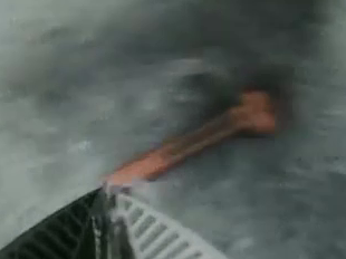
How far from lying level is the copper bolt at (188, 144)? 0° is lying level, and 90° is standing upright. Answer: 3 degrees
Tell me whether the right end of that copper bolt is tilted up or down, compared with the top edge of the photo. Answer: up
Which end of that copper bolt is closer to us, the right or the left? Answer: right
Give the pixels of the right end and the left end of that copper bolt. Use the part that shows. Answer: (273, 102) and (105, 184)
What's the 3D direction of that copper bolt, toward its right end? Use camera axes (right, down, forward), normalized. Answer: x=0.86, y=-0.43, z=-0.27
